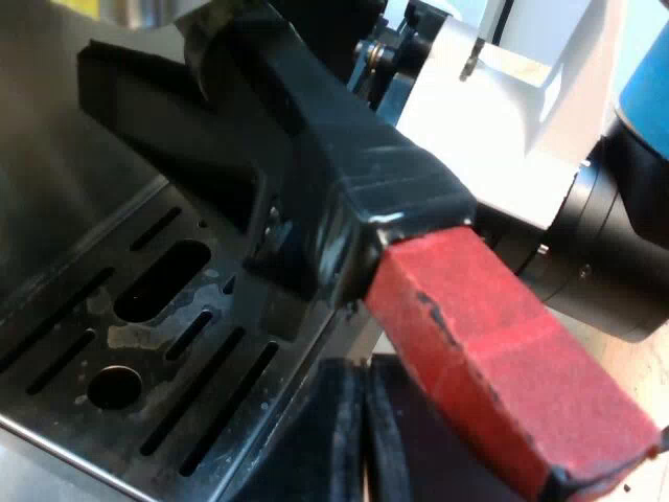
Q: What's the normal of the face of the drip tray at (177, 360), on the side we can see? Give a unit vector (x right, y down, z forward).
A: x=0.20, y=-0.73, z=-0.66
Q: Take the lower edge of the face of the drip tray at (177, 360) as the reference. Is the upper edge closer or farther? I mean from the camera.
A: Farther
